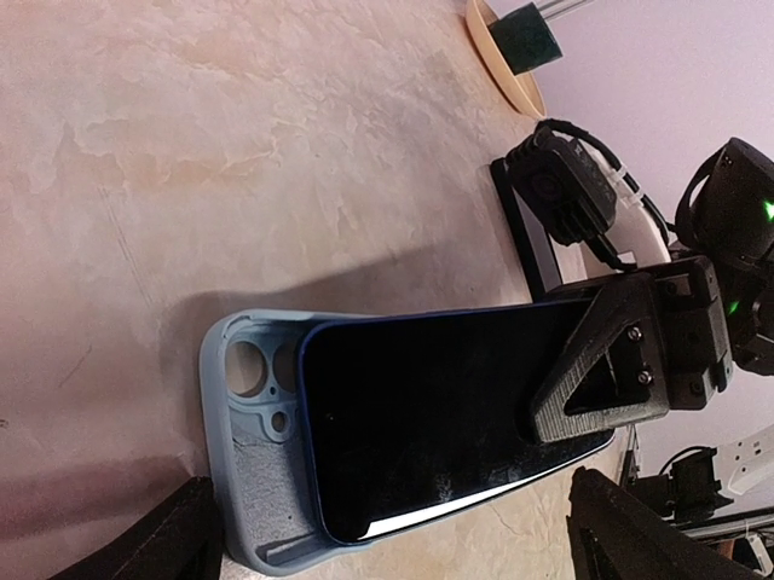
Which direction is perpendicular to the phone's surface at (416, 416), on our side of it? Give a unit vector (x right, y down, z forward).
(0.43, -0.21, -0.88)
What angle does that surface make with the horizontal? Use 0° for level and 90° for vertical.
26 degrees
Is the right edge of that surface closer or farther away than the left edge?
Farther away
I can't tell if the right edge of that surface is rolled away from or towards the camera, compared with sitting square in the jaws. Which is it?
Away
